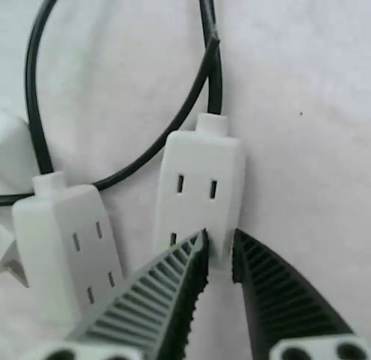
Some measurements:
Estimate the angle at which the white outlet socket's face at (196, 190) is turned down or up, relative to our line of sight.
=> down by 7 deg
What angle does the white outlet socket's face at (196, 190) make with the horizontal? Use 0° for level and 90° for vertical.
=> 2 deg
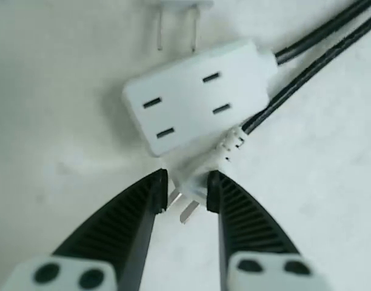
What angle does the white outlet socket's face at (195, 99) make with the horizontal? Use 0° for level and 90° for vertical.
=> 2 deg
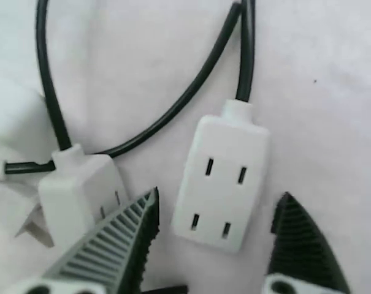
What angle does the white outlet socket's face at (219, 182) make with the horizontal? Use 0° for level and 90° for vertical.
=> 3 deg
